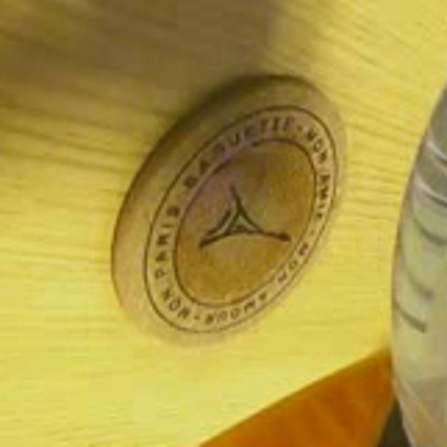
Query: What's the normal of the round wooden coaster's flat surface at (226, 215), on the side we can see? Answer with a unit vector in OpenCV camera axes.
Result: (0.70, 0.42, -0.57)
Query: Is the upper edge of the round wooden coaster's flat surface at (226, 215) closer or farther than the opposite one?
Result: closer
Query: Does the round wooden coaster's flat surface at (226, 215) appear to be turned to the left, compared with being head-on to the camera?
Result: no
